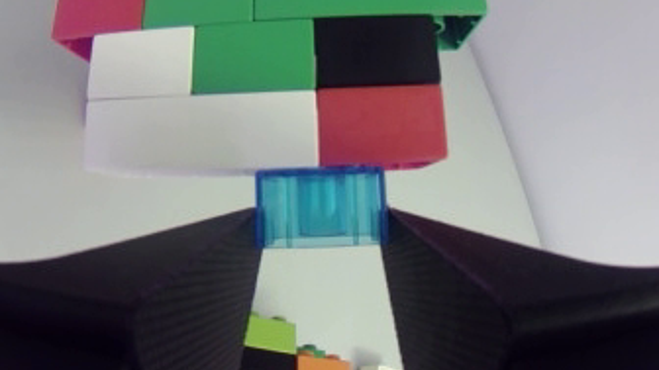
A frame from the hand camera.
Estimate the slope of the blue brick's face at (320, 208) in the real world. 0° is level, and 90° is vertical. 47 degrees
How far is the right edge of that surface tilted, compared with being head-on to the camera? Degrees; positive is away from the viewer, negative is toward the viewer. -1
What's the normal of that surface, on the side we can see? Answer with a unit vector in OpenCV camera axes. [-0.01, -0.04, -1.00]
